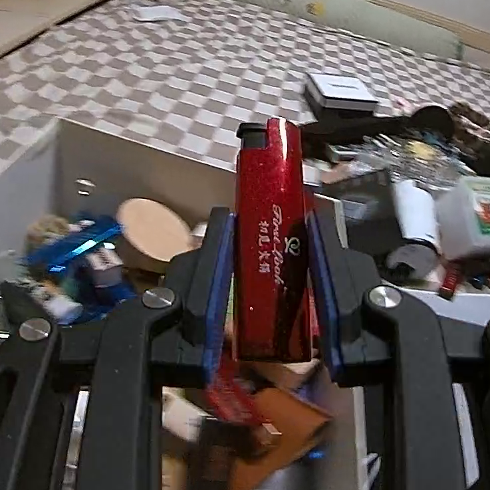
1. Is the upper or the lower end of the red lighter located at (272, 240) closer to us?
Lower.
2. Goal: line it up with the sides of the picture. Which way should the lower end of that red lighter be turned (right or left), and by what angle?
Turn it right by 1 deg.
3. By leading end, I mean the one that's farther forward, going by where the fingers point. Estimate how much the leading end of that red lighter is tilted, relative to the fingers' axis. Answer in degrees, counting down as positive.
-42
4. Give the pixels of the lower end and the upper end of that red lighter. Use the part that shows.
(271, 362) and (273, 118)
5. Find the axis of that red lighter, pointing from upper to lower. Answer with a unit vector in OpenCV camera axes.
[-0.03, 0.97, -0.25]
